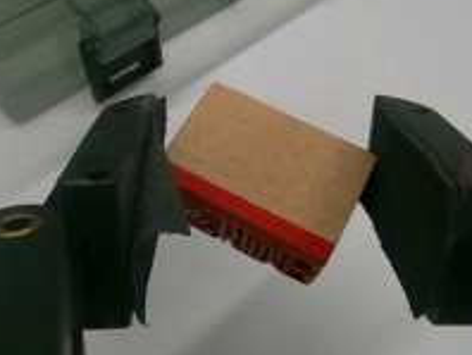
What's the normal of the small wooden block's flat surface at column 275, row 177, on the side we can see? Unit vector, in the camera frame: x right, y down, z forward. x=0.08, y=-0.43, z=-0.90
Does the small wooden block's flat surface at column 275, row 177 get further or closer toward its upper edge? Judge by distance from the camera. Further.
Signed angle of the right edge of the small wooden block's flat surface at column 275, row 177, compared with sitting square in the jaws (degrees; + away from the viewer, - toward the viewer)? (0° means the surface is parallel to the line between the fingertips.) 5
